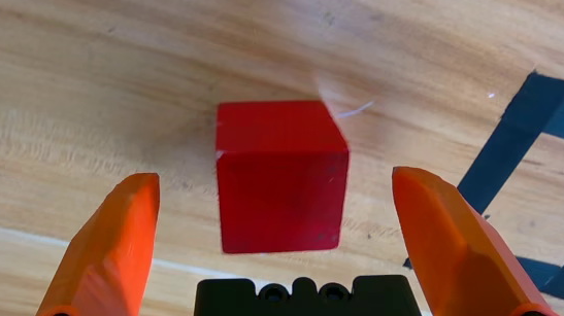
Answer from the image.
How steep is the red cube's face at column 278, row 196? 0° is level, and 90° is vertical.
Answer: 1°
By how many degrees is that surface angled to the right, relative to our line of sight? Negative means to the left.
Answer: 8
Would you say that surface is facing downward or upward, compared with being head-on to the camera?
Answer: Down
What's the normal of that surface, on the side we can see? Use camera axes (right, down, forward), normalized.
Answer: x=0.12, y=0.48, z=-0.87
